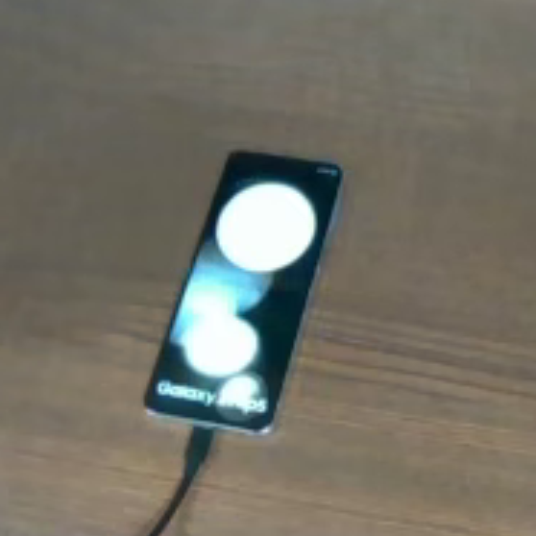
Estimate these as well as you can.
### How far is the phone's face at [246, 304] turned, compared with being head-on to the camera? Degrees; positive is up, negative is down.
25

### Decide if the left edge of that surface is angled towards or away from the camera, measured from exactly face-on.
Away

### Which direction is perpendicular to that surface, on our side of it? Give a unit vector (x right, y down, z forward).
(-0.20, -0.45, -0.87)

